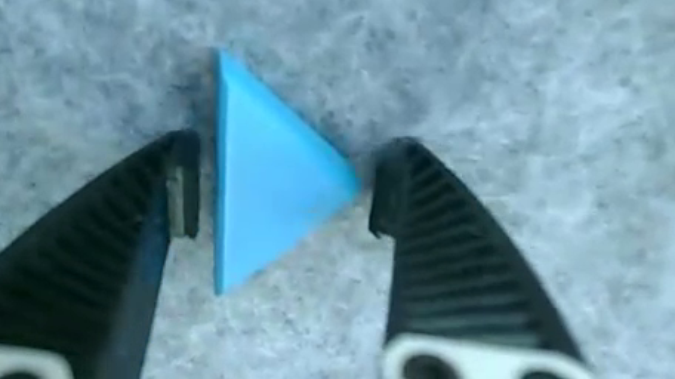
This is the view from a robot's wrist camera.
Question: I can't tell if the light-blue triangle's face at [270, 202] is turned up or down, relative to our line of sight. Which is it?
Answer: down

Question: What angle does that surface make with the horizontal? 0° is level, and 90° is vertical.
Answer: 7 deg

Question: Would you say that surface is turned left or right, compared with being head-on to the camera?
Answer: right

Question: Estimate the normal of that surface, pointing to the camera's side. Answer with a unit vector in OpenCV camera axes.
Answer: x=0.20, y=0.56, z=-0.80

